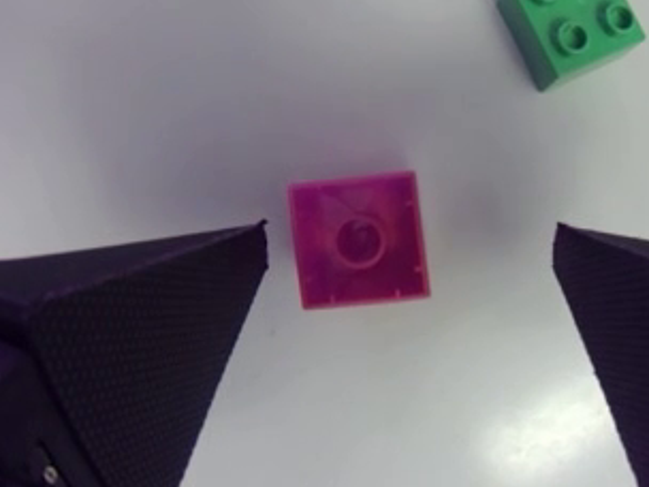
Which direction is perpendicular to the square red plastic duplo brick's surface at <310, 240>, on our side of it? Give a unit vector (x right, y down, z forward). (-0.19, 0.03, -0.98)
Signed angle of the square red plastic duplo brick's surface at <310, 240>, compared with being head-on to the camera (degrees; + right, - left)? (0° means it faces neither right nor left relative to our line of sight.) -13
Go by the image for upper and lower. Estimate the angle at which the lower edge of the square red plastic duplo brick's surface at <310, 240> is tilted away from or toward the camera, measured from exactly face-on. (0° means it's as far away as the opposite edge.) Away from the camera by 2°
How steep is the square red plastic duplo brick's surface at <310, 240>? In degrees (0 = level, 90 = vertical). 3°
